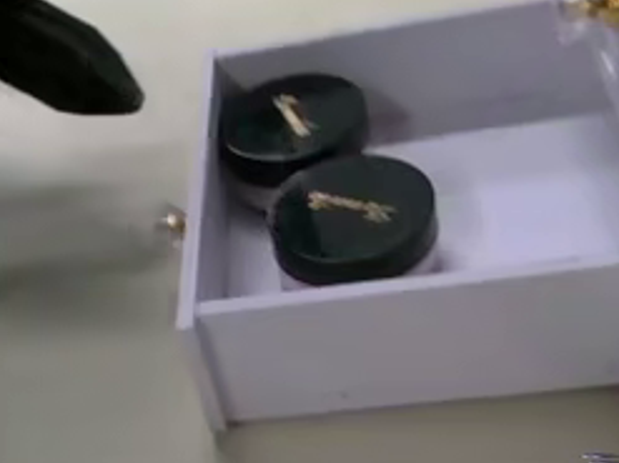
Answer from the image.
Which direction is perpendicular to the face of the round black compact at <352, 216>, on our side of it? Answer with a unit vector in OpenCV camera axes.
(-0.19, -0.71, -0.68)

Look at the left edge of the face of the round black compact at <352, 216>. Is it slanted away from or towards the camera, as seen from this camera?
Away from the camera

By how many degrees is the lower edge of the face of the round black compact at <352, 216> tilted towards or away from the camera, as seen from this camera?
47 deg towards the camera

